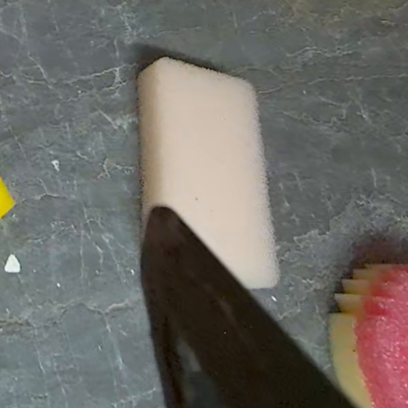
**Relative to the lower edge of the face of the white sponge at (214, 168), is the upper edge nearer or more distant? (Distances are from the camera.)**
more distant

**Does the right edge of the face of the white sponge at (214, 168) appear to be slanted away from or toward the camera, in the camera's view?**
away

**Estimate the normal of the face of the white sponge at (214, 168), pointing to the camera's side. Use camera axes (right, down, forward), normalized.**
[0.53, -0.17, -0.83]

